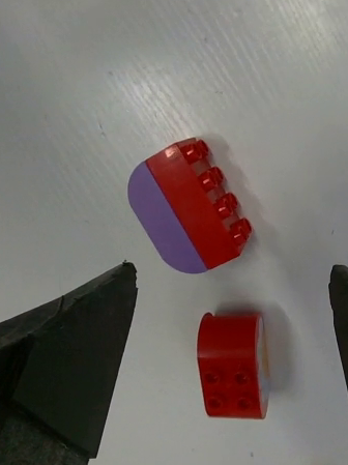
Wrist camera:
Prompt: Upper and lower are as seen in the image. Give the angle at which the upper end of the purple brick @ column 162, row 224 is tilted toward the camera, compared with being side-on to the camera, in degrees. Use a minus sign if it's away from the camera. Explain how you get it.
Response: Ends: upper column 130, row 168; lower column 193, row 278
Axis, lower to upper (right, down, forward): x=-0.49, y=-0.86, z=-0.13
Result: 6

